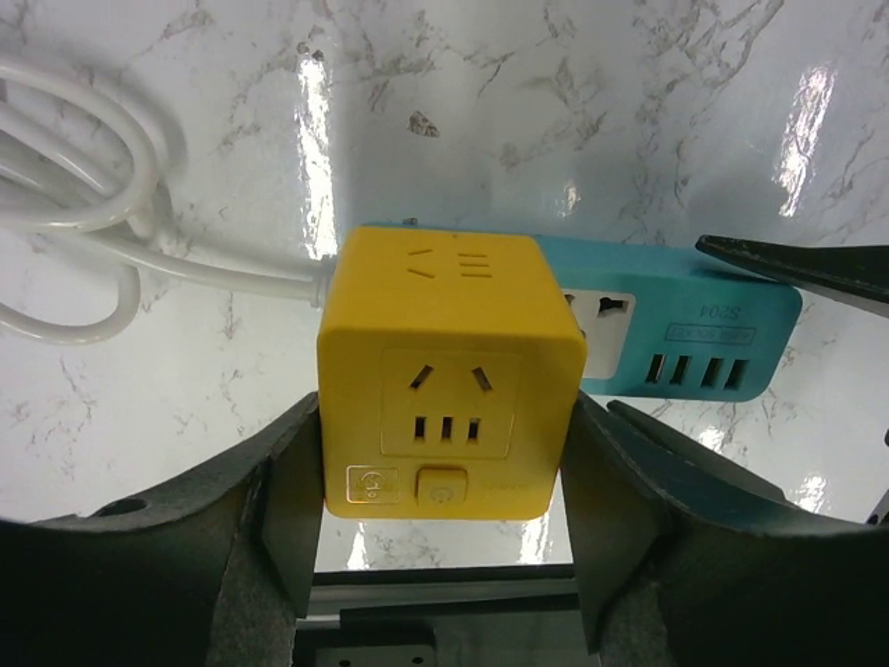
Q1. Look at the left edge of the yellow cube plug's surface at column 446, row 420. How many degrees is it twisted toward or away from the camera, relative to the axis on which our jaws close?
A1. Toward by 4°

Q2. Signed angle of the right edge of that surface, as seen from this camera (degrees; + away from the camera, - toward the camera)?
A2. 4

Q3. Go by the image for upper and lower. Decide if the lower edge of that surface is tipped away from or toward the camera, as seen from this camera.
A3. Away

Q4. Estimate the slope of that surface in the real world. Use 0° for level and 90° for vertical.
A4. 1°

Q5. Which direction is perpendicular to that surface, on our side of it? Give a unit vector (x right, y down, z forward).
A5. x=0.05, y=0.48, z=-0.88

